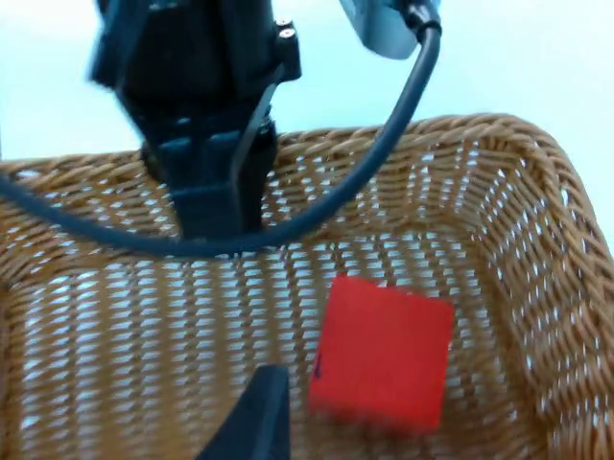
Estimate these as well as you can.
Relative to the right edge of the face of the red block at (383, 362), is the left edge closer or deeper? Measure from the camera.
closer
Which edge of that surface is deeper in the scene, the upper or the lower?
upper
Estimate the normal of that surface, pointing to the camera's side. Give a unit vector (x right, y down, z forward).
(0.08, -0.43, -0.90)
